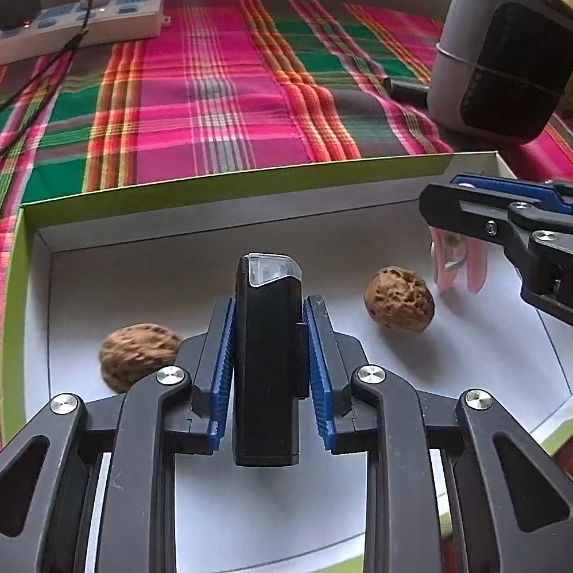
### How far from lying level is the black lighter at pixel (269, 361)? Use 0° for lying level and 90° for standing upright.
8 degrees

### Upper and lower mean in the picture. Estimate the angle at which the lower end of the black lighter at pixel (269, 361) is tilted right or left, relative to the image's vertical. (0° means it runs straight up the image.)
right by 1 degree

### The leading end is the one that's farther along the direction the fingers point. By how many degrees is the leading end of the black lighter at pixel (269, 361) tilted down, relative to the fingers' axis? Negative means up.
-45

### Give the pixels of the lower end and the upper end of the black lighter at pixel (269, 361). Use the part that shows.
(270, 466) and (268, 254)

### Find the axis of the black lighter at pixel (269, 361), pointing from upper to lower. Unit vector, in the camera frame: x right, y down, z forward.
x=0.03, y=0.95, z=-0.32

